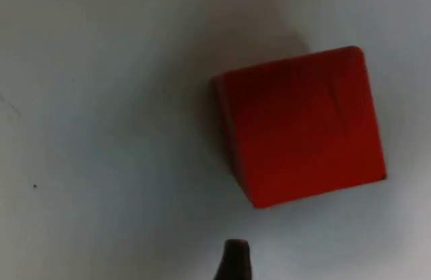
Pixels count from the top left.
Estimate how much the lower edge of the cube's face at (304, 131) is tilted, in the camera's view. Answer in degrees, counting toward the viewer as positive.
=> -1
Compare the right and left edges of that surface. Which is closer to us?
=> the left edge
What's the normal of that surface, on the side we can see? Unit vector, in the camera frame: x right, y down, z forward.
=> x=0.08, y=0.03, z=-1.00
